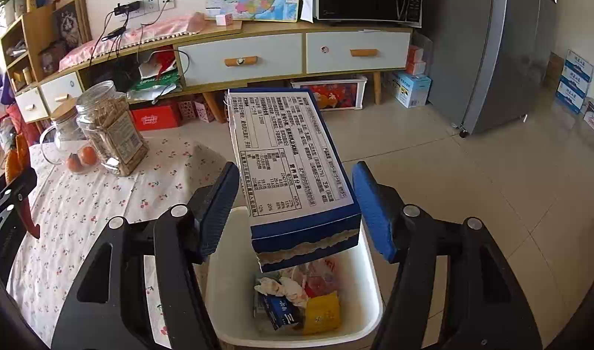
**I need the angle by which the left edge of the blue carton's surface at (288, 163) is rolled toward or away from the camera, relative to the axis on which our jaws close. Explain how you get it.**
Normal (right, down, forward): [0.23, -0.41, -0.88]
Line between the fingertips: [1.00, 0.00, 0.00]
Result: 13° toward the camera.

